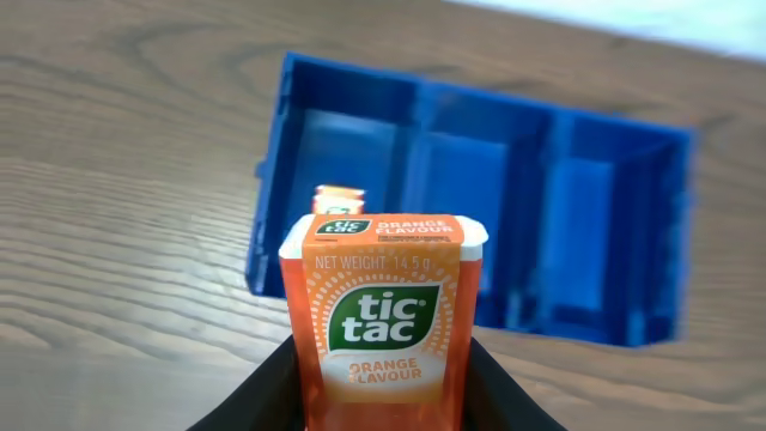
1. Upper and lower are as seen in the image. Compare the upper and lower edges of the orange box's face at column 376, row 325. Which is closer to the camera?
Upper.
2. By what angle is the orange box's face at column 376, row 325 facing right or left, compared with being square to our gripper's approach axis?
Right by 3°.
